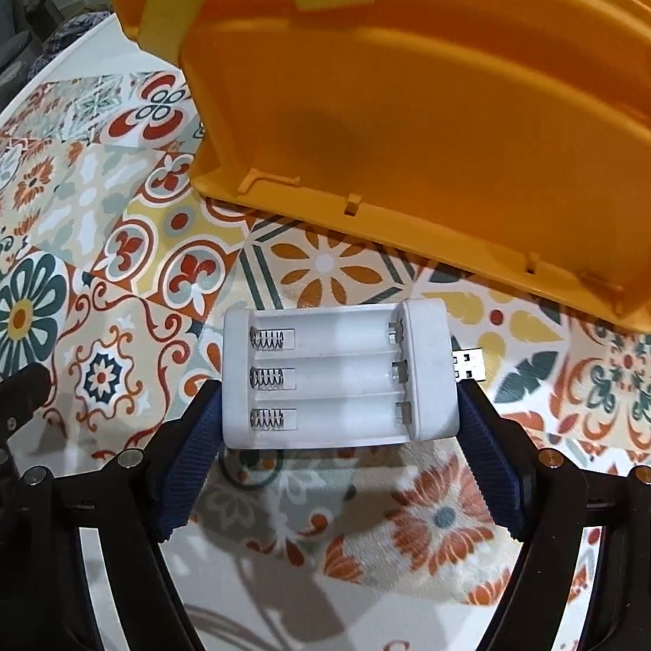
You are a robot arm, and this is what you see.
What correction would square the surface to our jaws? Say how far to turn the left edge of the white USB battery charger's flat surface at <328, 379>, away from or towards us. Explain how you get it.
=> Normal (right, down, forward): (-0.03, -0.25, -0.97)
Line between the fingertips: (1.00, 0.00, -0.04)
Result: 0°.
